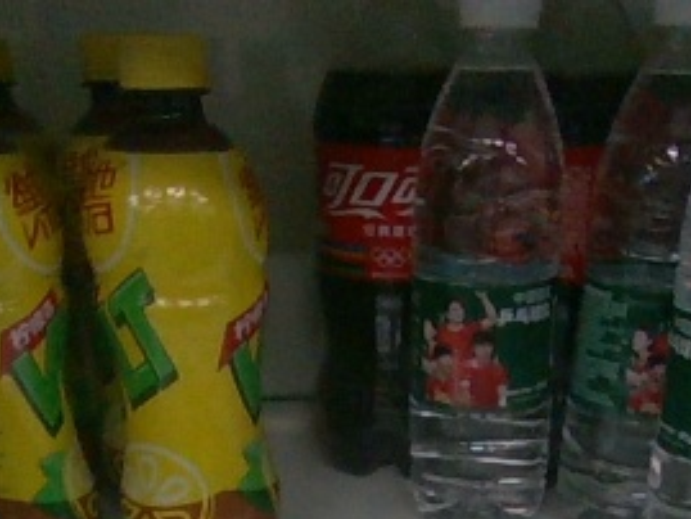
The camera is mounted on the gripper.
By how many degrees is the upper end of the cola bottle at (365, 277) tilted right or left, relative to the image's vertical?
Right by 1°.

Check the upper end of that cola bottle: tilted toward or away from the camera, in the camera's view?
Toward the camera.

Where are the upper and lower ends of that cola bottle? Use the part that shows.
(369, 56) and (362, 474)

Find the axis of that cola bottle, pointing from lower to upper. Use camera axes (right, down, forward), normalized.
x=0.01, y=-0.98, z=-0.22

